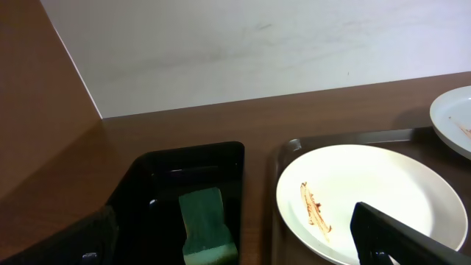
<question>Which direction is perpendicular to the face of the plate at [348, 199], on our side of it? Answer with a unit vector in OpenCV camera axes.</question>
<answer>(-0.19, -0.84, -0.50)</answer>
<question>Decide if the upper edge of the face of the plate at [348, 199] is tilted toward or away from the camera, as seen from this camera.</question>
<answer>away</answer>
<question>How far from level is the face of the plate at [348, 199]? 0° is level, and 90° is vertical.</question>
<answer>1°</answer>
